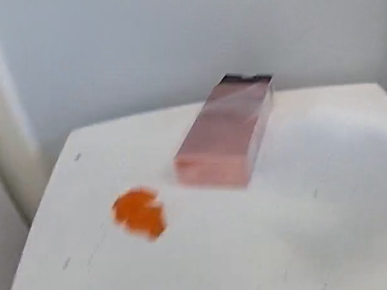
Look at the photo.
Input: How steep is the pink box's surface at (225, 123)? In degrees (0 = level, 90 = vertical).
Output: 2 deg
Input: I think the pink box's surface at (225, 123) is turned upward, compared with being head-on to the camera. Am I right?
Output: yes
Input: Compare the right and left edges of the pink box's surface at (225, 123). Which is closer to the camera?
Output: right
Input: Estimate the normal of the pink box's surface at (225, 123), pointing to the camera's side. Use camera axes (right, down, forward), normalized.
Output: [-0.15, -0.82, -0.54]
